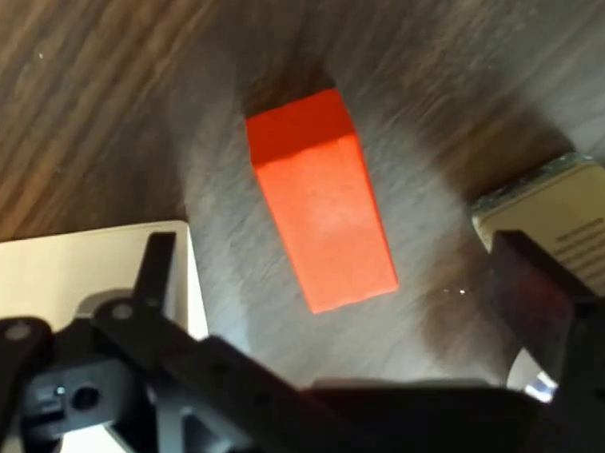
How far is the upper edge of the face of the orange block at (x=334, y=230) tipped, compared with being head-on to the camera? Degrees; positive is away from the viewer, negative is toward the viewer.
-38
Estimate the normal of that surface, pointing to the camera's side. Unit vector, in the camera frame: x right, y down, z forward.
x=0.15, y=0.60, z=-0.78
